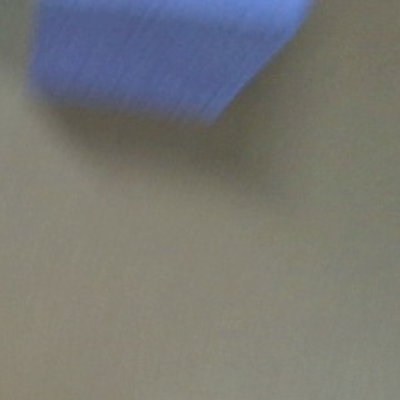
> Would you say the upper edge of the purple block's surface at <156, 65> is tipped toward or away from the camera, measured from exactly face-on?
Toward the camera
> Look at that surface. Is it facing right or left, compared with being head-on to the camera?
Left
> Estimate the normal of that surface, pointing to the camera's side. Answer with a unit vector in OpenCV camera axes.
[-0.11, 0.96, -0.26]
